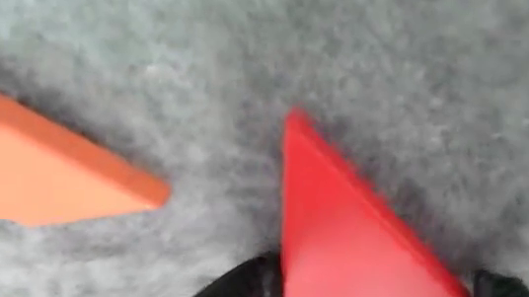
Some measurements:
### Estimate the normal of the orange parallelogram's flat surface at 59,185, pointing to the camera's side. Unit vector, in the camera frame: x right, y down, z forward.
x=-0.20, y=0.51, z=-0.84

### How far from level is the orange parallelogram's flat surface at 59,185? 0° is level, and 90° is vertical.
8 degrees

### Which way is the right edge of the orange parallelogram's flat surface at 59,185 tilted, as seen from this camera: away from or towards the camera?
towards

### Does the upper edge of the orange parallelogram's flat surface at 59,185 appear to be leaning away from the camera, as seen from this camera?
no

